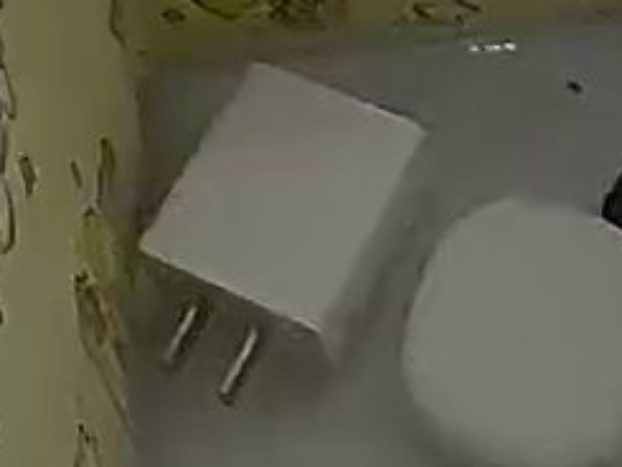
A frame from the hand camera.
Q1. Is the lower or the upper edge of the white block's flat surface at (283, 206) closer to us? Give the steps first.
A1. Normal (right, down, forward): [-0.08, -0.43, -0.90]
Result: Lower.

